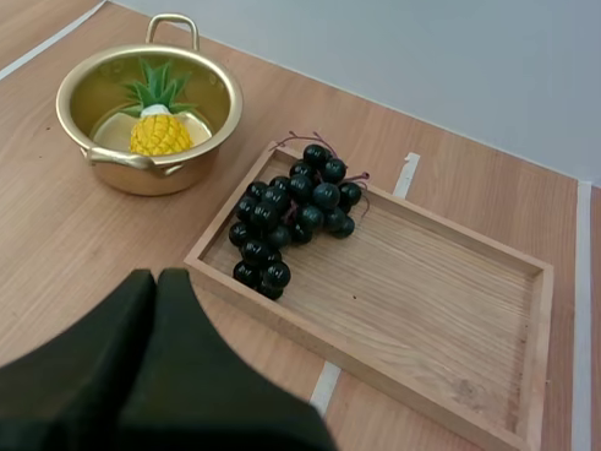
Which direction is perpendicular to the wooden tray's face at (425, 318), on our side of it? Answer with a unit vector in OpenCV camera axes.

[0.20, -0.57, -0.80]

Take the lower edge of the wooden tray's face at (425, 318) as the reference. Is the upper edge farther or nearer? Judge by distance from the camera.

farther

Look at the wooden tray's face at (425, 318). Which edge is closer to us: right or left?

the left edge

